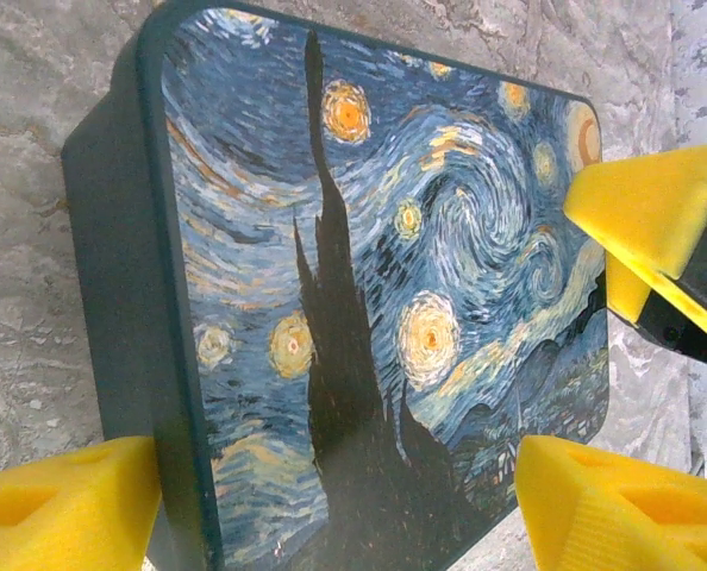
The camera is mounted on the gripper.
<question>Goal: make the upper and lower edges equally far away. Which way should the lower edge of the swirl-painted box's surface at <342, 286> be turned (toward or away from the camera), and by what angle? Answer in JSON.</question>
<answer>{"turn": "toward", "degrees": 1}</answer>
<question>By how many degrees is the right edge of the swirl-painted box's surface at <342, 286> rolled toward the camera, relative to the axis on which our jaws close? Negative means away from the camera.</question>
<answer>-40</answer>
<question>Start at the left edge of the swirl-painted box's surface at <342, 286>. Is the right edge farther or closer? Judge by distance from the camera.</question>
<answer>farther</answer>
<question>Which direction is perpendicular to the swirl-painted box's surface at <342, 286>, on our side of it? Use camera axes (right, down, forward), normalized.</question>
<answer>x=0.68, y=0.01, z=-0.73</answer>
